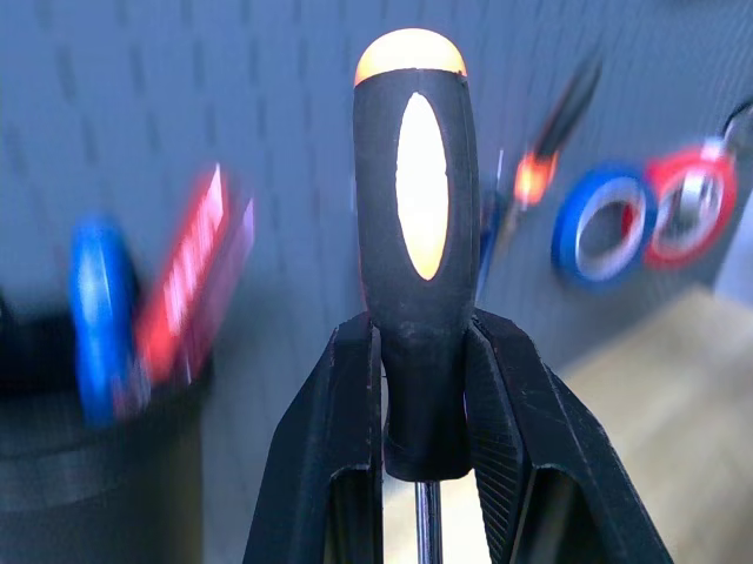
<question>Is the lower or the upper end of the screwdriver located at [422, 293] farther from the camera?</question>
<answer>The lower end</answer>
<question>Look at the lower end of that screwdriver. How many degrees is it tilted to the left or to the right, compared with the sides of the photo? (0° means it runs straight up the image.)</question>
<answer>To the right by 1°</answer>
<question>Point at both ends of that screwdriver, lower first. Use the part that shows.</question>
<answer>[427, 563] and [415, 28]</answer>
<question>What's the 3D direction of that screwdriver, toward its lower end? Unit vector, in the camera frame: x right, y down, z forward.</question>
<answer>x=0.03, y=0.99, z=0.11</answer>
